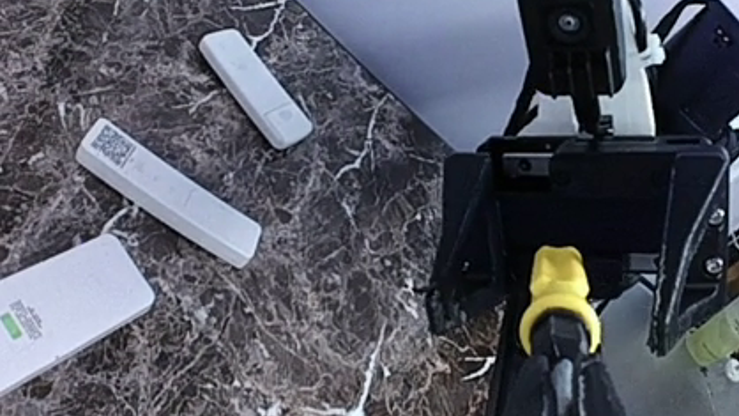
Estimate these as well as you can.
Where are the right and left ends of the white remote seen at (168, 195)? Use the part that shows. (254, 252) and (86, 134)
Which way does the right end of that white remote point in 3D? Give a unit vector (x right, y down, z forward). [0.80, 0.51, 0.31]
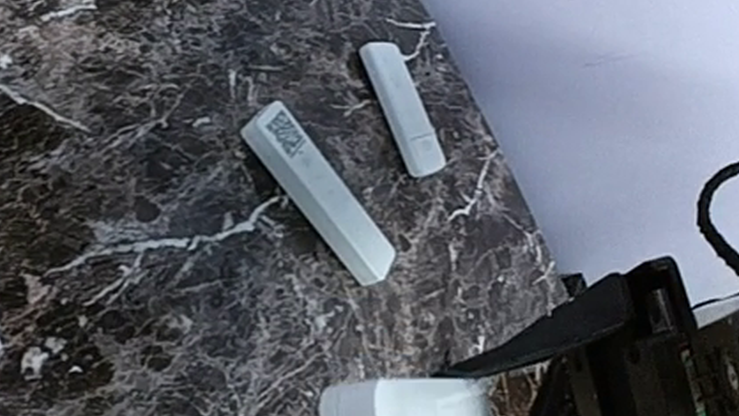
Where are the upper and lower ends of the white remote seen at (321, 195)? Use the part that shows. (258, 112) and (384, 278)
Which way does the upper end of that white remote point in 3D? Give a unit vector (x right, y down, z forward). [-0.56, -0.76, -0.34]
